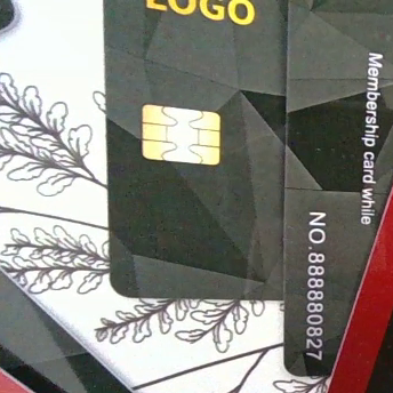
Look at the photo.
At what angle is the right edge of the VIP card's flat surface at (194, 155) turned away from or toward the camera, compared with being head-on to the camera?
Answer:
toward by 13 deg
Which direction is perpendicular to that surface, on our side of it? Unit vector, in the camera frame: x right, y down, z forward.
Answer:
[-0.22, 0.02, -0.98]
